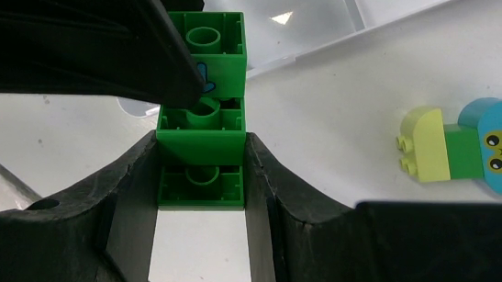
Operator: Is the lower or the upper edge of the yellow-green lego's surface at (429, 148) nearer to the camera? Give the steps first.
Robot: Normal (right, down, forward): (-0.15, 0.15, -0.98)
Result: the upper edge
